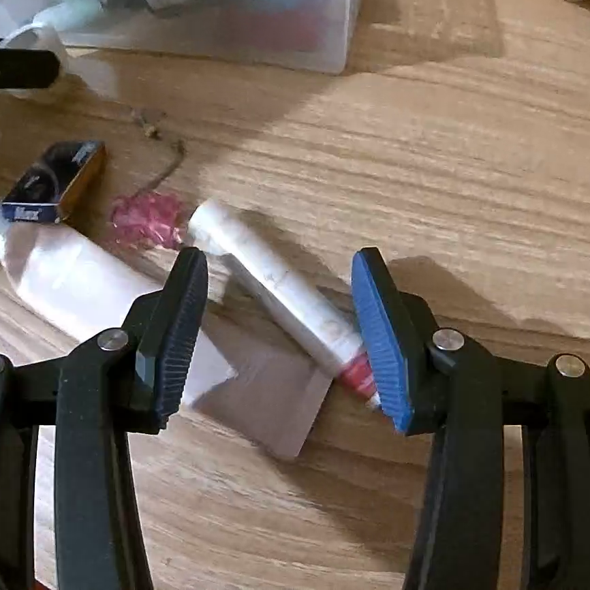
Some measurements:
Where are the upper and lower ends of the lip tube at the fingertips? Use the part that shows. (202,203) and (388,396)
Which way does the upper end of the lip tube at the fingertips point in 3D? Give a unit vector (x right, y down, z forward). (-0.67, -0.70, 0.23)
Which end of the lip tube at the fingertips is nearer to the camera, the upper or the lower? lower
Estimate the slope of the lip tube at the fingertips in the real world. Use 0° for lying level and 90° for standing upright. 3°
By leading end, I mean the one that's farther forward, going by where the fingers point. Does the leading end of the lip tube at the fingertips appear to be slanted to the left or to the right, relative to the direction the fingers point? left
